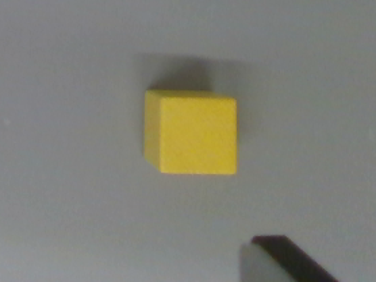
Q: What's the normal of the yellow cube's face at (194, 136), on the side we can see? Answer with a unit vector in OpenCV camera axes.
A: [0.24, 0.12, -0.96]
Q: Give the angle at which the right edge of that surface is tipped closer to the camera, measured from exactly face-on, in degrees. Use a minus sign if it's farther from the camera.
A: -14
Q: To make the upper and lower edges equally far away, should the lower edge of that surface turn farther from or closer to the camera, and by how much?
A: turn it 7 degrees closer to the camera
